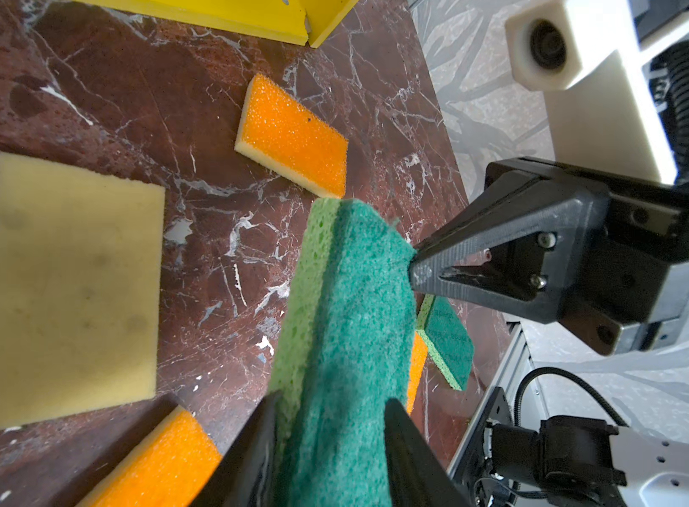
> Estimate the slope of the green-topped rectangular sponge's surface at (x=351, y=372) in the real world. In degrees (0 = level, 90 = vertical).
6°
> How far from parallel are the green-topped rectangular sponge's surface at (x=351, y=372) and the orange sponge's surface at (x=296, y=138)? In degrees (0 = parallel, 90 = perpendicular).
4°
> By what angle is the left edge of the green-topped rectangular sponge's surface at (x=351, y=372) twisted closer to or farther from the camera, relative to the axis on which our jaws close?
Closer by 43°
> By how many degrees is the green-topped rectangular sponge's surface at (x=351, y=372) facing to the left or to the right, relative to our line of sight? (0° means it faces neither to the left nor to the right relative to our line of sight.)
Right by 49°
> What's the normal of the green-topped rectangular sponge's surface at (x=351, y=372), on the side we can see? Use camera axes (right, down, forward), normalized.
[0.73, -0.11, -0.67]
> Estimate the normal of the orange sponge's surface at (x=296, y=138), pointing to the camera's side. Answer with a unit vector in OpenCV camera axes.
[0.69, -0.16, -0.71]
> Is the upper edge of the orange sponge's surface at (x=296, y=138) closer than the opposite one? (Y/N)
N
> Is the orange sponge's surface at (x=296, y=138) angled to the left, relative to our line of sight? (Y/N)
N
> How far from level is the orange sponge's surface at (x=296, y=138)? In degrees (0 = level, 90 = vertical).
3°
